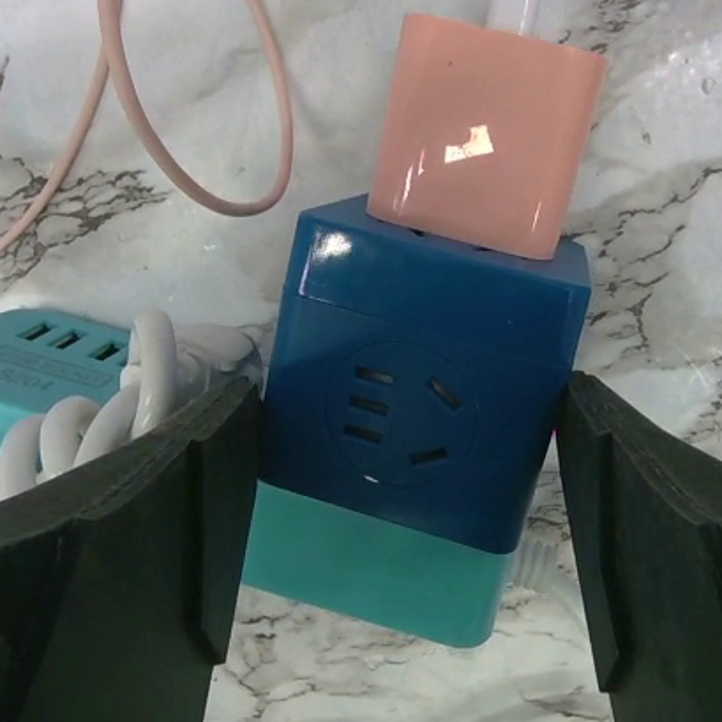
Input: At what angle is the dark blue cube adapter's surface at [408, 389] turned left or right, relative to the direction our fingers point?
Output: Left by 7 deg.
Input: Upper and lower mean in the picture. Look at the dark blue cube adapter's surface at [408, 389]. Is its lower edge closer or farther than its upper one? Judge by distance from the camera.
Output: Farther.
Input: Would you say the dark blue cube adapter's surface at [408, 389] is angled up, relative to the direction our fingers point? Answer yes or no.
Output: Yes.
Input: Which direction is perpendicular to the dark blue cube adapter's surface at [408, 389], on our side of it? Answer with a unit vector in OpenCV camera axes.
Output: x=-0.21, y=0.25, z=-0.95
